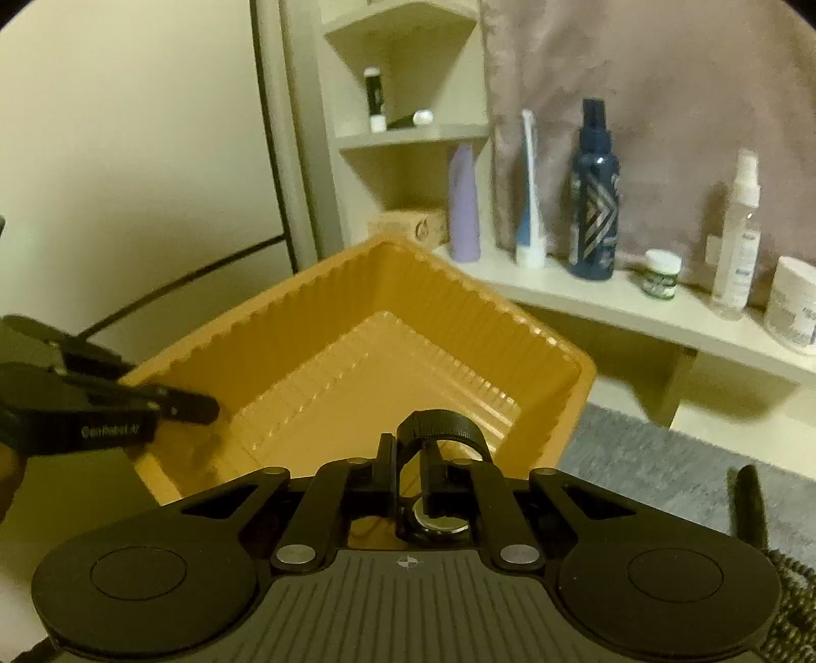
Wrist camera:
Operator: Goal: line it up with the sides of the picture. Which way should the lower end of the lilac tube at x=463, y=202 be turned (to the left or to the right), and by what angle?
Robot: Turn it 4 degrees to the left
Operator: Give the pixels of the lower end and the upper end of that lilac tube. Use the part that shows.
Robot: x=466, y=262 and x=459, y=143
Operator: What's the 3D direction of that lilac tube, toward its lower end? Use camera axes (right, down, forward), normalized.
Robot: x=0.09, y=0.90, z=0.43
